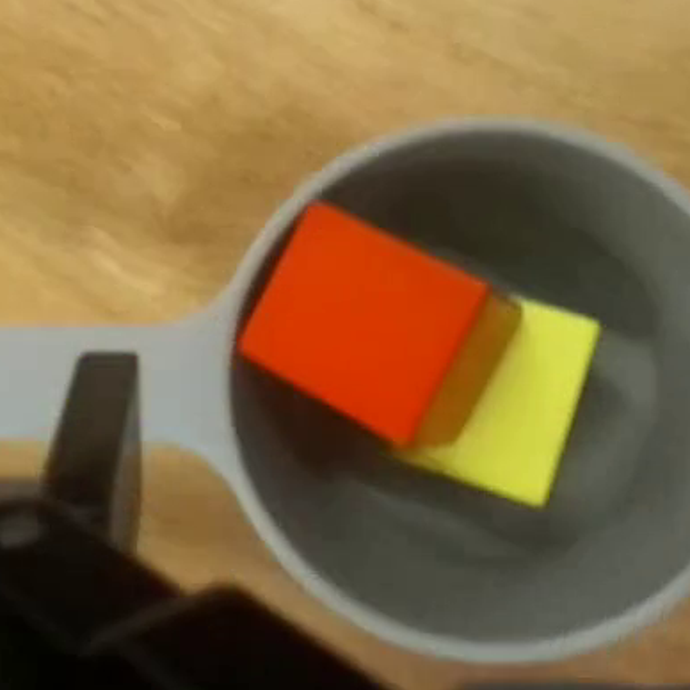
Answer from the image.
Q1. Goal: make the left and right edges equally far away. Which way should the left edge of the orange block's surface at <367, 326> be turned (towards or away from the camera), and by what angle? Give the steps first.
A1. Normal (right, down, forward): [-0.12, 0.00, -0.99]
Result: turn it towards the camera by 6 deg

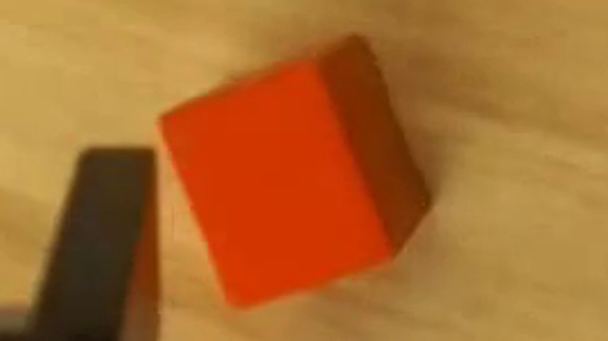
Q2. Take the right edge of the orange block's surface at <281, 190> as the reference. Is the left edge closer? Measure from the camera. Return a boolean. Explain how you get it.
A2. Normal (right, down, forward): [-0.26, 0.21, -0.94]
Result: false

